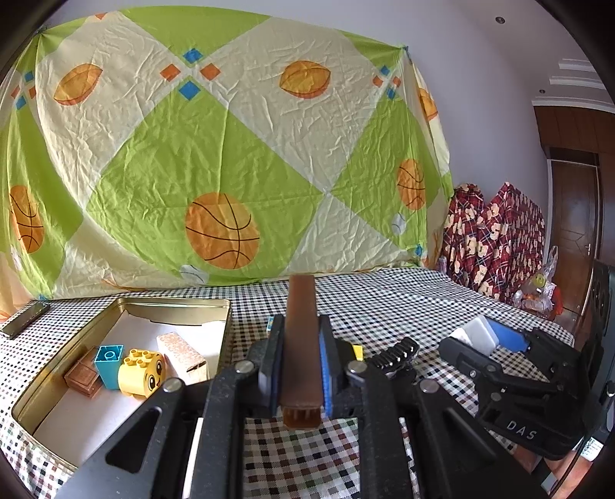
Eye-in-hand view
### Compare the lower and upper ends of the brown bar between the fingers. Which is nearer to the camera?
Lower.

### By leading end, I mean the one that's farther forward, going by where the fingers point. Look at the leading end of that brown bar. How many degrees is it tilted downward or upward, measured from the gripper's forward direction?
15 degrees up.

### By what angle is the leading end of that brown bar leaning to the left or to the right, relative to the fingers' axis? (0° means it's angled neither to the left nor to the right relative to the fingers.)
1 degree right.

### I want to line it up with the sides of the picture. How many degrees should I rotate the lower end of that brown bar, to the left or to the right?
Turn it 1 degree right.

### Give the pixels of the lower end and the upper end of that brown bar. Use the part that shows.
x=299, y=428 and x=302, y=274

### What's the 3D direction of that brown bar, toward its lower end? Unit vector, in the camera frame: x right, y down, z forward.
x=0.01, y=0.45, z=-0.89

